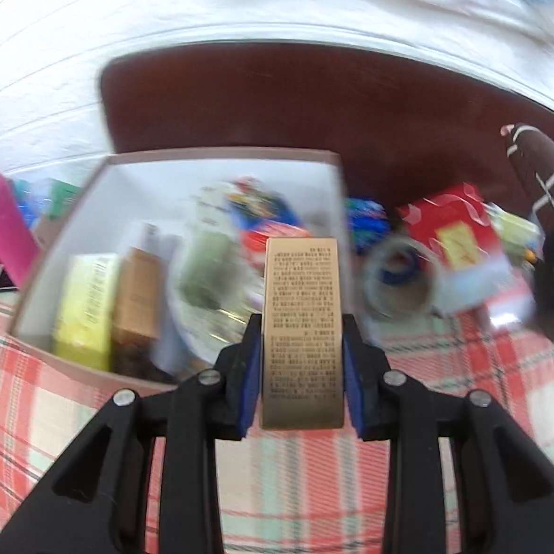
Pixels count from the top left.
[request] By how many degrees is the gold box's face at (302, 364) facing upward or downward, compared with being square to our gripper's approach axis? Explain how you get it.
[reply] Normal (right, down, forward): [-0.09, -0.26, -0.96]
Fingers: [0.08, -0.35, 0.93]
Result: Up by 35 deg
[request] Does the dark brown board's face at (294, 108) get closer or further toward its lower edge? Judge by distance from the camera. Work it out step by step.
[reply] Normal (right, down, forward): [0.12, 0.76, -0.63]
Result: Further
